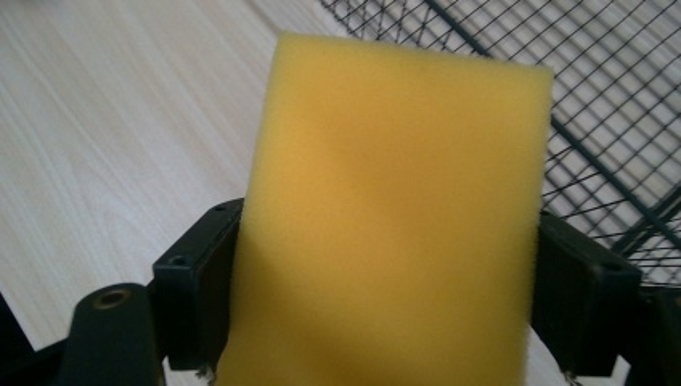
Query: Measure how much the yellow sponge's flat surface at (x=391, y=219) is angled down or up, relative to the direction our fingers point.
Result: up by 22°
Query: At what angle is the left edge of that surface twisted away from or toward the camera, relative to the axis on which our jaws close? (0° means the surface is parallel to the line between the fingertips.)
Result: away by 2°
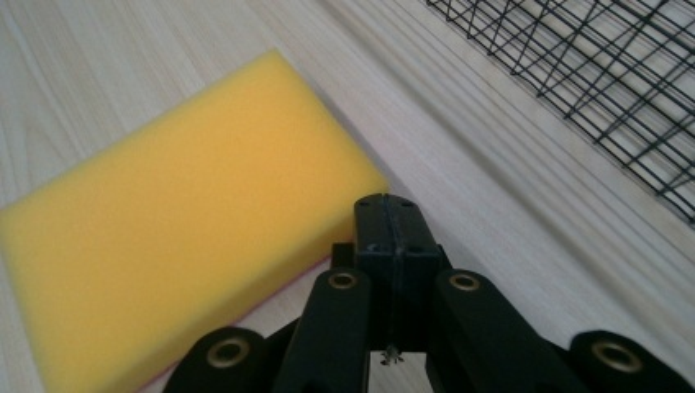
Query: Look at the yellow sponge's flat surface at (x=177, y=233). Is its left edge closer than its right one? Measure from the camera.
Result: no
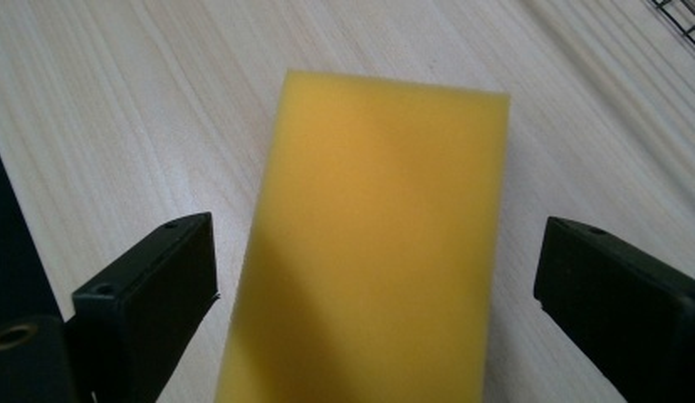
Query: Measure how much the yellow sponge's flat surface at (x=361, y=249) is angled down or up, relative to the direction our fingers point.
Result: up by 29°
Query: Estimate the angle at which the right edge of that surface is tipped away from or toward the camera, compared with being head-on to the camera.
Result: toward by 2°
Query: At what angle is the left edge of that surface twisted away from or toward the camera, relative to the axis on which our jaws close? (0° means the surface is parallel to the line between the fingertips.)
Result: away by 6°
